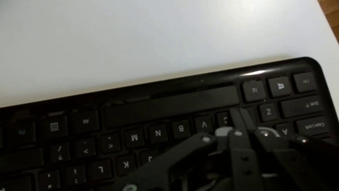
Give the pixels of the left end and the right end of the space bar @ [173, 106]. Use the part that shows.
[105, 118] and [238, 94]
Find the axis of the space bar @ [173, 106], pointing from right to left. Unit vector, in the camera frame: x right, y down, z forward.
x=-0.98, y=0.18, z=0.00
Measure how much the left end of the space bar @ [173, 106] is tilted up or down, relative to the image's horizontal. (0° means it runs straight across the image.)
11° down
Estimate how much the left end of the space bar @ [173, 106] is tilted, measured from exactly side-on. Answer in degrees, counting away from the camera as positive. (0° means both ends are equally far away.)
-1
